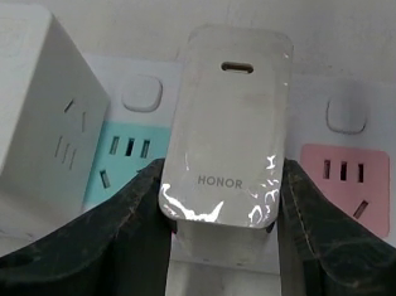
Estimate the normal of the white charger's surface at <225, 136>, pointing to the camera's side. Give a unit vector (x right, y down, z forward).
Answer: x=-0.10, y=-0.37, z=-0.93
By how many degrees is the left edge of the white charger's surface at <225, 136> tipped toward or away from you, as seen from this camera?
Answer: away from me by 3 deg
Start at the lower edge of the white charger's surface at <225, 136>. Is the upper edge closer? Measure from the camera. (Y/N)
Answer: N
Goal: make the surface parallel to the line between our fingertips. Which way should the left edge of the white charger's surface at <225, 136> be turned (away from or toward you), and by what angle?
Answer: 0 deg
